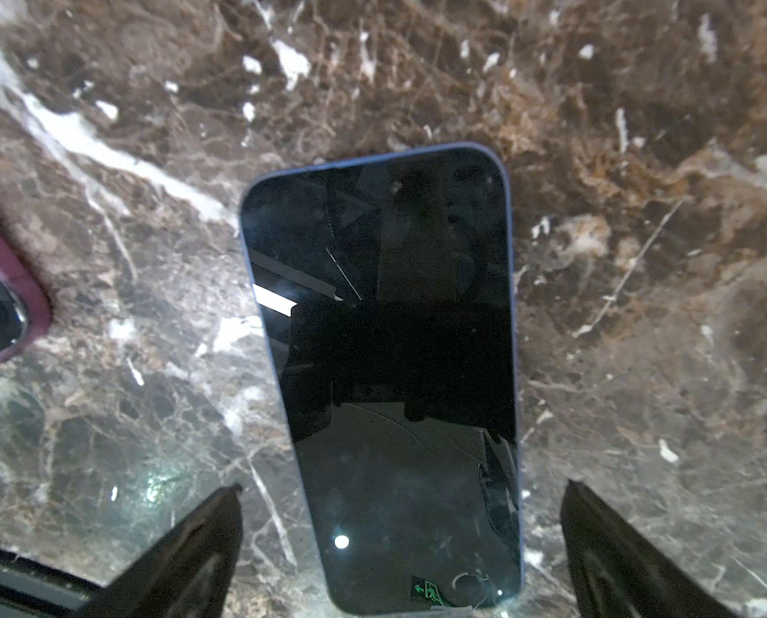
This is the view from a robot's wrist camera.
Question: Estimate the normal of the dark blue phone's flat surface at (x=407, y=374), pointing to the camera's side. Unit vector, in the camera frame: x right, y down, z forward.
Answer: [-0.04, 0.26, -0.97]

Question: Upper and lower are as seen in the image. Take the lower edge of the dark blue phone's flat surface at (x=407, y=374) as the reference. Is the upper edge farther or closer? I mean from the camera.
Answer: closer

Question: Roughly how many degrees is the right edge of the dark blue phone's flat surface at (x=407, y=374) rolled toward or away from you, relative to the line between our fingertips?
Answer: 0°

